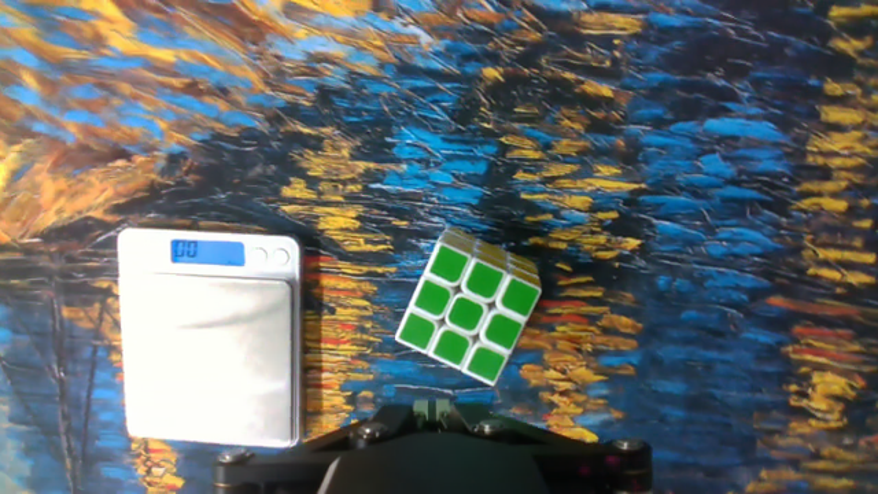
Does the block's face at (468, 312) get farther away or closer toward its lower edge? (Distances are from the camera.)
farther away
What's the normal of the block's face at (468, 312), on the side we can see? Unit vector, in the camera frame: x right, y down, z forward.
x=-0.11, y=0.17, z=-0.98
